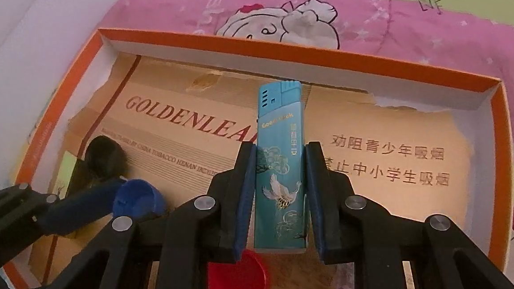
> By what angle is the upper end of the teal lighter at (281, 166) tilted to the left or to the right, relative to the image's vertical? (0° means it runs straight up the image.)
0 degrees
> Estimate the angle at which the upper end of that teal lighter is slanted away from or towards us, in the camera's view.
16 degrees away from us
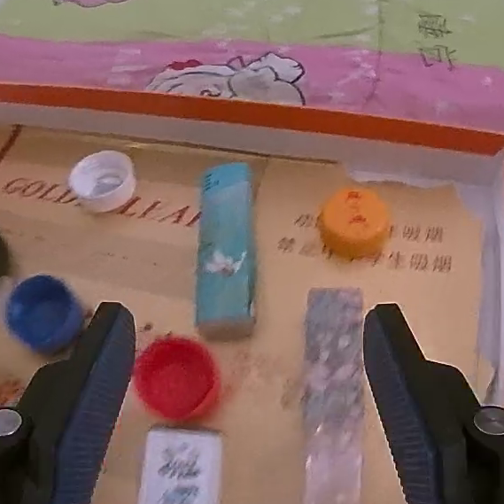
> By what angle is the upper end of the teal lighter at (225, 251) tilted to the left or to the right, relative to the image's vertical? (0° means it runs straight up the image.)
2 degrees to the right
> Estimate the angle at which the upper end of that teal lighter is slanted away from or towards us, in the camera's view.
37 degrees away from us
